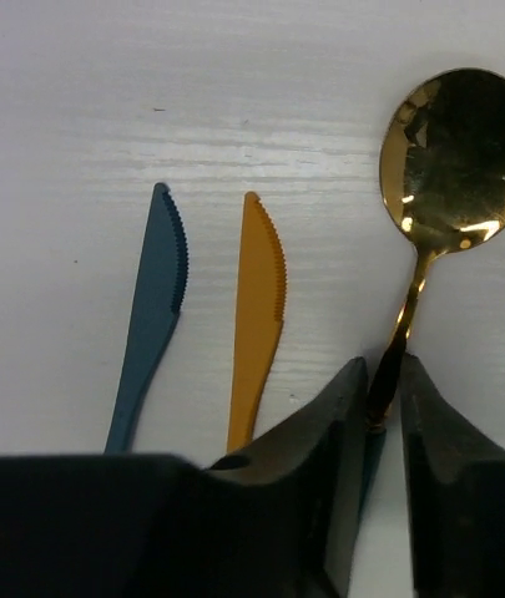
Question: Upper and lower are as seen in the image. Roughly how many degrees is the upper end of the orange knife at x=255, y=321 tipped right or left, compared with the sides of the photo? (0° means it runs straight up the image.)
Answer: right by 6°

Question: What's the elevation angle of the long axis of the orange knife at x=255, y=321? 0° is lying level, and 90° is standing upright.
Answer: 0°

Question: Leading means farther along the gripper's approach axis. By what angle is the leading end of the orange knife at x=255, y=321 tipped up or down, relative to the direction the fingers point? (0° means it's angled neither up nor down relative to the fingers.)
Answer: up by 56°

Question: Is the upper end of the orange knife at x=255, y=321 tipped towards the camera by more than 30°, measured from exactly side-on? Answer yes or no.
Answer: no

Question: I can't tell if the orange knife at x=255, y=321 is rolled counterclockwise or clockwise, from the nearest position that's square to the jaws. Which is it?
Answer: clockwise

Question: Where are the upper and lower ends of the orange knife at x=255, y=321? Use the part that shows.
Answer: x=269, y=194 and x=242, y=452

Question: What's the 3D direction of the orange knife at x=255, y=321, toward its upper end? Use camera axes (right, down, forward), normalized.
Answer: x=0.09, y=-0.95, z=-0.31

